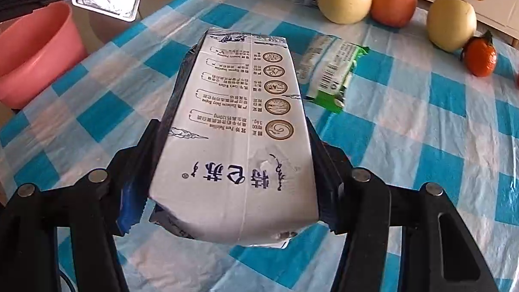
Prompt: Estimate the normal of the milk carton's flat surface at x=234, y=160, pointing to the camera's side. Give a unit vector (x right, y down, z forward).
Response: x=0.11, y=-0.48, z=-0.87

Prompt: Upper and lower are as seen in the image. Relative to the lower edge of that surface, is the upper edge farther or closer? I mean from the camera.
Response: farther

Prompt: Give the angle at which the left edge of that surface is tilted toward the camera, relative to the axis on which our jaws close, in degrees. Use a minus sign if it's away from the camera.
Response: 1

